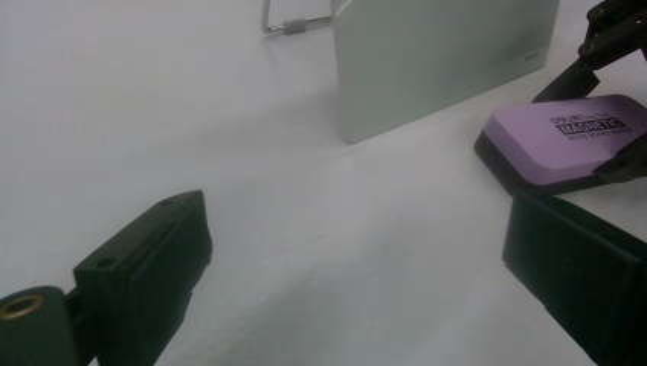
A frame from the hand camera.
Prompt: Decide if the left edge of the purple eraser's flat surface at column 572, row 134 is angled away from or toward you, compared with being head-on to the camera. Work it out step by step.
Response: Normal (right, down, forward): x=0.09, y=-0.64, z=-0.76
Result: toward

